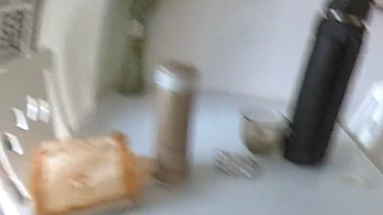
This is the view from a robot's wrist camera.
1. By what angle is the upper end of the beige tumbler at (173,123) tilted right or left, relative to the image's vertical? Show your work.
Ends: upper (180,62); lower (172,184)
Result: 3 degrees right
